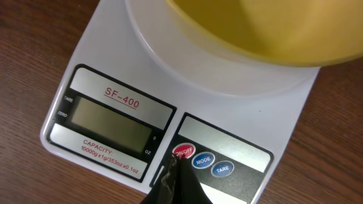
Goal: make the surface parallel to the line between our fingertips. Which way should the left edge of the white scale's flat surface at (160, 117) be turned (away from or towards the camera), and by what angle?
Turn it away from the camera by 2°
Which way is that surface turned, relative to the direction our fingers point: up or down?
Up
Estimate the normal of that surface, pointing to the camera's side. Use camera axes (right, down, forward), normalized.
x=0.04, y=0.07, z=-1.00
